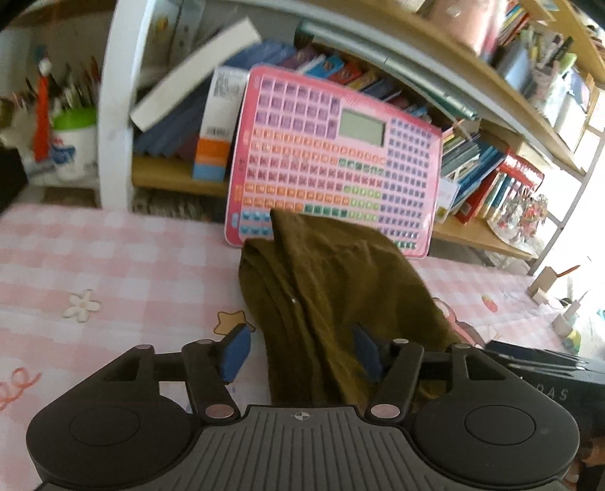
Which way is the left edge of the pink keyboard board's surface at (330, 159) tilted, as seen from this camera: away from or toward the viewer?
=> Toward.
